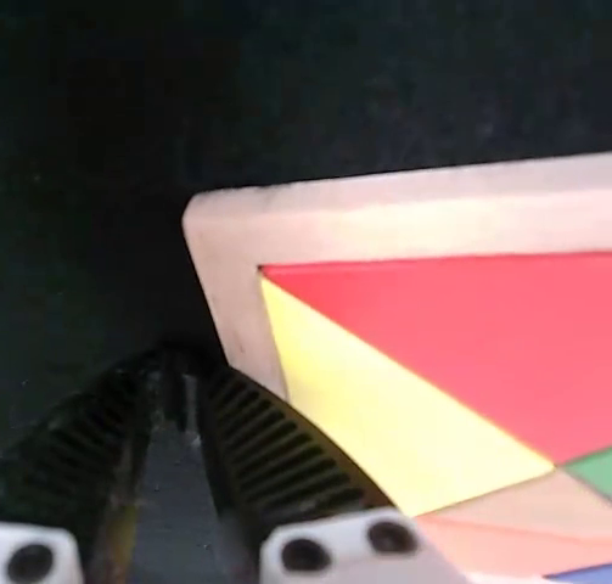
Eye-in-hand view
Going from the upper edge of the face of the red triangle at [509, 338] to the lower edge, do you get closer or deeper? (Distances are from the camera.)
deeper
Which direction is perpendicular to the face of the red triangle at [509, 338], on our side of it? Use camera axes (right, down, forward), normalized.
[-0.11, 0.72, -0.69]
